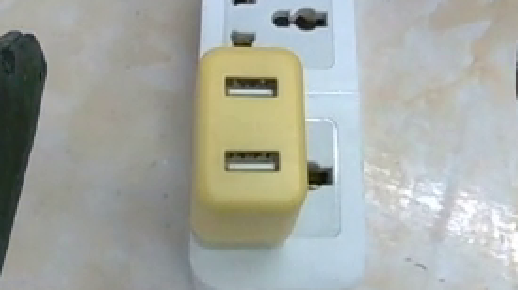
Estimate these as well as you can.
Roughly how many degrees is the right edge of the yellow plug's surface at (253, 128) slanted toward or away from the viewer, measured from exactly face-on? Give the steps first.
Normal (right, down, forward): [0.05, -0.27, -0.96]
Result: 2° away
